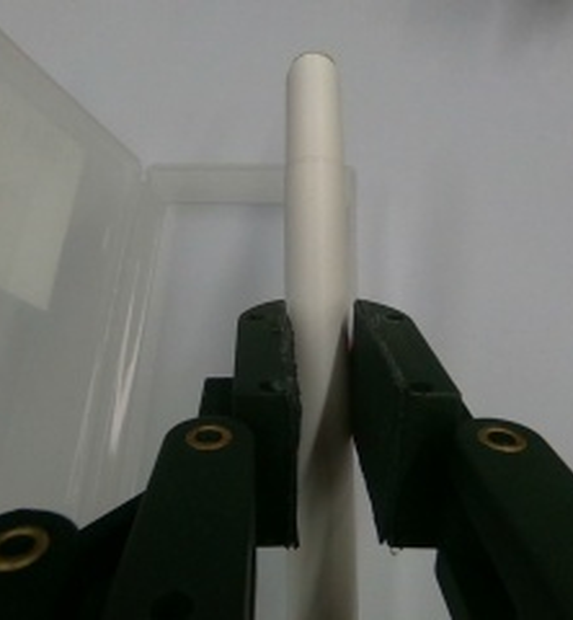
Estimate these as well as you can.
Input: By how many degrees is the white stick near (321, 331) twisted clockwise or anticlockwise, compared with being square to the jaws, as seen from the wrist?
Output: 1° anticlockwise
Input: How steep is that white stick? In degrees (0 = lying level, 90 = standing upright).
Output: 11°
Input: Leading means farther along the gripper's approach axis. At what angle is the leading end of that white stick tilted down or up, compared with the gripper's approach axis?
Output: 59° up
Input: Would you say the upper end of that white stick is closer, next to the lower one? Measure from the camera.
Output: no
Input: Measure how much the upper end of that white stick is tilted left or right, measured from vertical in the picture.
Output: 2° left
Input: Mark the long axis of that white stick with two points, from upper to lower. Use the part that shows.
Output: (312, 54) and (331, 619)
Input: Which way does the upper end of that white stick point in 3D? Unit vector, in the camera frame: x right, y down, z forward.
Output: x=-0.02, y=-0.97, z=0.24
